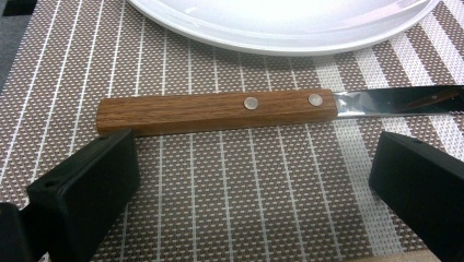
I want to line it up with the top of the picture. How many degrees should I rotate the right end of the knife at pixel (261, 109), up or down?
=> Turn it 4° down.
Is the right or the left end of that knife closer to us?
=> The left end.
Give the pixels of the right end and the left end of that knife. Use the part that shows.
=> (463, 95) and (96, 121)
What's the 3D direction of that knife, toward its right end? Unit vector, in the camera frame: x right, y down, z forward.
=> x=0.99, y=-0.08, z=0.14
